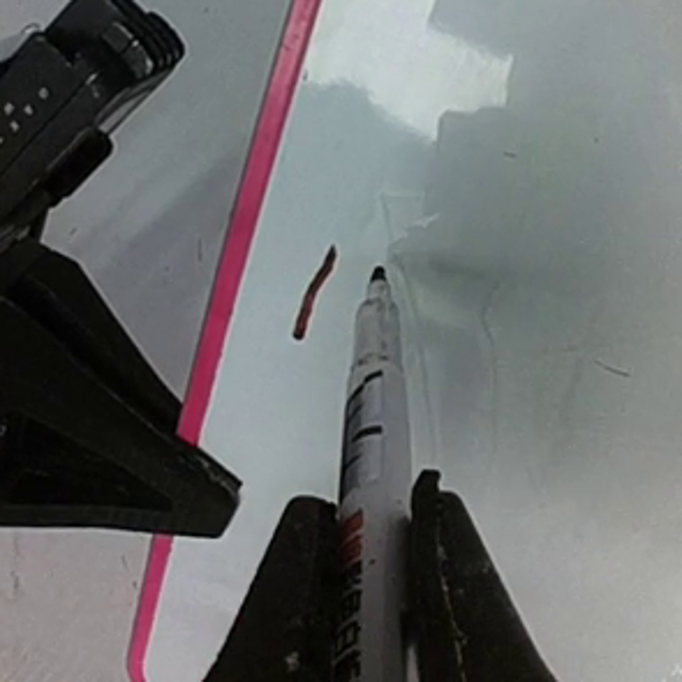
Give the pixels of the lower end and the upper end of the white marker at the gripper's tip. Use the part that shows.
(369, 681) and (379, 267)
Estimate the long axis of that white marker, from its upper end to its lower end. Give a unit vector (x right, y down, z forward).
(-0.05, 0.47, -0.88)
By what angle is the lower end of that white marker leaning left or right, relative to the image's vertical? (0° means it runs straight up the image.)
left by 1°
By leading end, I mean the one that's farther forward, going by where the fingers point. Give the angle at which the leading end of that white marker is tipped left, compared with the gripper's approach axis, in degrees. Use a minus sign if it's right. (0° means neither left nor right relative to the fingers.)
-1
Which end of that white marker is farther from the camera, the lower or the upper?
the upper end
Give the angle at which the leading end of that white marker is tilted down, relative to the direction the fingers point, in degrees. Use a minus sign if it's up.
13
